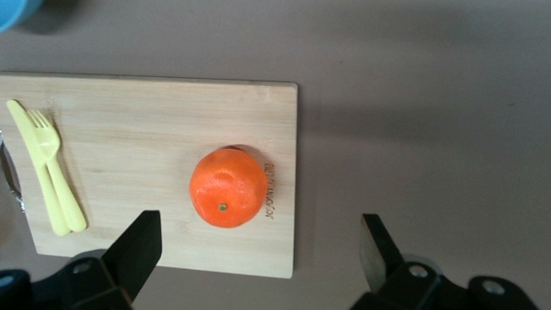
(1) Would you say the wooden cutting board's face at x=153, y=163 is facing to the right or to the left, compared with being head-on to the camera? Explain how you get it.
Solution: Normal (right, down, forward): (-0.11, 0.47, -0.87)
Result: to the left
